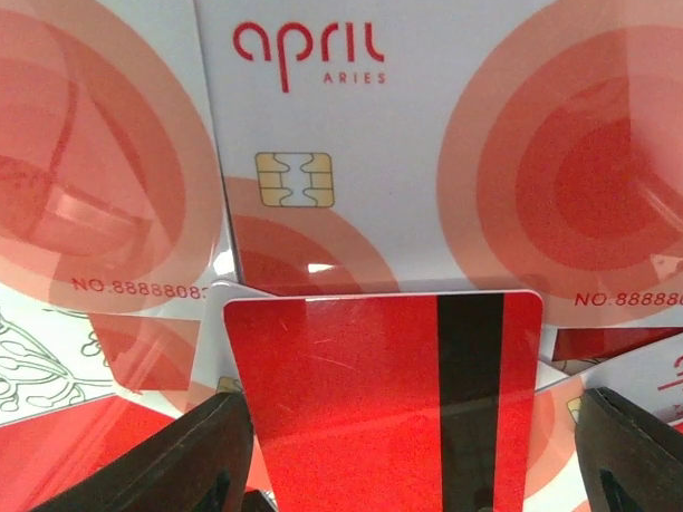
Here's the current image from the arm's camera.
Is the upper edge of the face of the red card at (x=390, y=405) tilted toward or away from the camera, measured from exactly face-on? Toward.
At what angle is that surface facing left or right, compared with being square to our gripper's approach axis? Right by 1°.
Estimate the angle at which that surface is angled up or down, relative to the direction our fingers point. Down by 3°.
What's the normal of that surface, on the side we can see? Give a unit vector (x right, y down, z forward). [-0.13, 0.49, -0.86]
